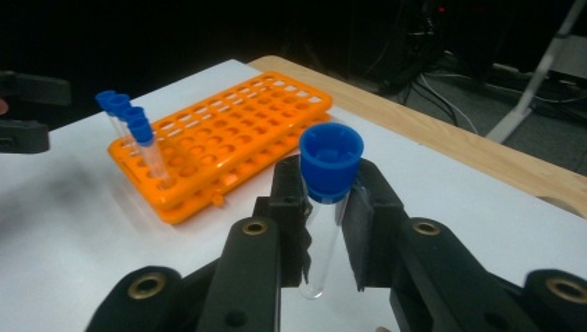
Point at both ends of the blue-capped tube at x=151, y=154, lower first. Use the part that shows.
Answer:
x=166, y=188 and x=136, y=118
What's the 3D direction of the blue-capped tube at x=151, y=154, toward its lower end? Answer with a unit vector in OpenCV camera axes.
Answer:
x=-0.05, y=0.66, z=0.75
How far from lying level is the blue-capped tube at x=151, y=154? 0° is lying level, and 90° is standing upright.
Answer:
82°
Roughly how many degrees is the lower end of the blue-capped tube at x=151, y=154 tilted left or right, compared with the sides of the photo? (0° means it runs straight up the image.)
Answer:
right by 24°
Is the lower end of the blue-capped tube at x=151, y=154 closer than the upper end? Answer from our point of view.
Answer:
nope
